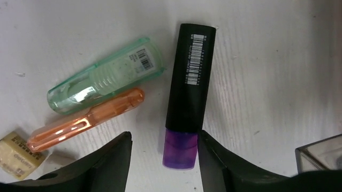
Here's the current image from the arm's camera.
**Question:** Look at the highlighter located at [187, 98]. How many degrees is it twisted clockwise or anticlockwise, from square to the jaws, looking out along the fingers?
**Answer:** 9 degrees clockwise

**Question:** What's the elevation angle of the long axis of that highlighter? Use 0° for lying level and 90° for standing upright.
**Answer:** 4 degrees

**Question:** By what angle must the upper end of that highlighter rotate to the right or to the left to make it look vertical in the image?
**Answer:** Turn it 8 degrees left

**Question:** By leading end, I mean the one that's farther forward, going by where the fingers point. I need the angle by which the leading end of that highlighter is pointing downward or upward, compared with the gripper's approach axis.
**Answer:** 56 degrees up

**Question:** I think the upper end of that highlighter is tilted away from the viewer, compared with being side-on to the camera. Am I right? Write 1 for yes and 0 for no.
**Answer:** 0

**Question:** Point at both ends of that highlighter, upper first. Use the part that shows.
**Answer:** [197, 24] and [177, 169]

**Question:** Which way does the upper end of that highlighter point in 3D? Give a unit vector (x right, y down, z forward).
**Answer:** [0.11, -0.97, -0.22]

